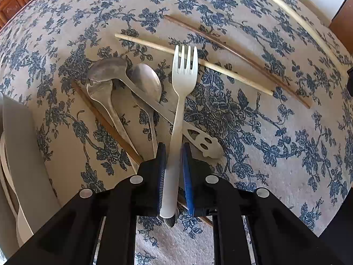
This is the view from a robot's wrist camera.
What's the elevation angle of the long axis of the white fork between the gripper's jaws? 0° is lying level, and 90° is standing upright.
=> 11°.
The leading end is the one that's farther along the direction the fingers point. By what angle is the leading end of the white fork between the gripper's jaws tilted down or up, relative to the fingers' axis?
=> 44° up.
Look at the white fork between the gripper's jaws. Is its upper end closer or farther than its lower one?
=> Farther.
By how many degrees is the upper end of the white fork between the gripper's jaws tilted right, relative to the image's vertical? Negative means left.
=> 7
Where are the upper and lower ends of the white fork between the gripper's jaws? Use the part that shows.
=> <187, 46> and <166, 218>
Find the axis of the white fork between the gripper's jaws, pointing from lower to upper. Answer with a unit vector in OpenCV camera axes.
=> [0.11, -0.92, 0.38]
